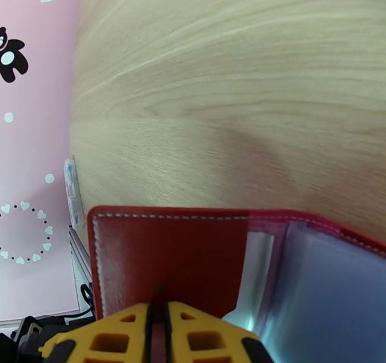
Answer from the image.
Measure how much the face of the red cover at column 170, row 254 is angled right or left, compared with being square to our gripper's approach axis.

left by 3 degrees

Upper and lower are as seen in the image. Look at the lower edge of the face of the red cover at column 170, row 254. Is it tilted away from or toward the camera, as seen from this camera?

away

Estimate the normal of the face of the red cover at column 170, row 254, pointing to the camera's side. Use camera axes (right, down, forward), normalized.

(0.10, 0.10, -0.99)

